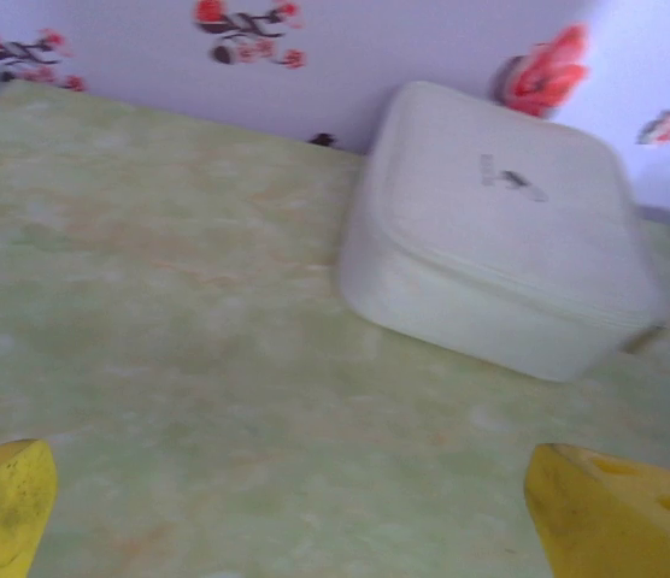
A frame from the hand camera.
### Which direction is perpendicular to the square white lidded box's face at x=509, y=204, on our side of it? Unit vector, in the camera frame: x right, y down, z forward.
x=0.27, y=-0.60, z=-0.75

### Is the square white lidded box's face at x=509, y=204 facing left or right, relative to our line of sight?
right

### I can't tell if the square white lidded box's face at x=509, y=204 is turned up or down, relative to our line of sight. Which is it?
up

